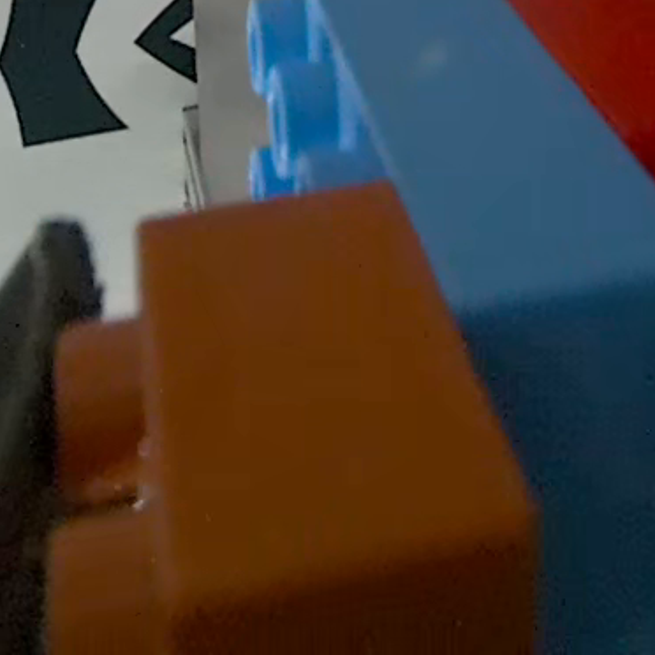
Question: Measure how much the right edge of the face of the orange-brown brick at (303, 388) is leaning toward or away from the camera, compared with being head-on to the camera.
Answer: toward the camera by 2°

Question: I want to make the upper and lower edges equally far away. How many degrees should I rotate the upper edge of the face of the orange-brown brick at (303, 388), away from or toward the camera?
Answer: turn it toward the camera by 48°

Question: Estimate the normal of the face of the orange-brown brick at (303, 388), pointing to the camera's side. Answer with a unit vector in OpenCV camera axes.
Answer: (-0.02, -0.77, -0.64)

